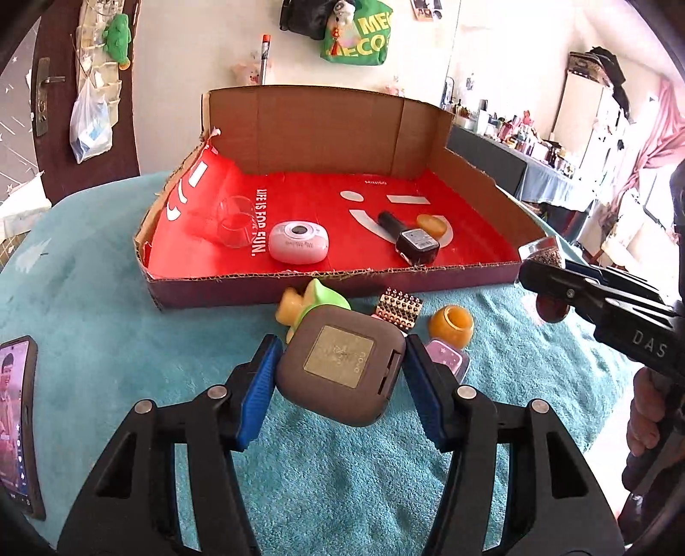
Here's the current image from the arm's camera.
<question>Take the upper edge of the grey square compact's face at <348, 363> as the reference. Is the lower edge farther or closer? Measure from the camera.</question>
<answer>closer</answer>
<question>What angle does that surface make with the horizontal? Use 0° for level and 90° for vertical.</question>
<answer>15°</answer>
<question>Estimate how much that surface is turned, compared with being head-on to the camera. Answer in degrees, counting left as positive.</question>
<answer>-2</answer>
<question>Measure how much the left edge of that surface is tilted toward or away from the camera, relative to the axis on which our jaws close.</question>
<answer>0°</answer>
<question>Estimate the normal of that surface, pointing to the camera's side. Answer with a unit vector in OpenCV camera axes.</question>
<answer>x=0.02, y=-0.55, z=-0.84</answer>
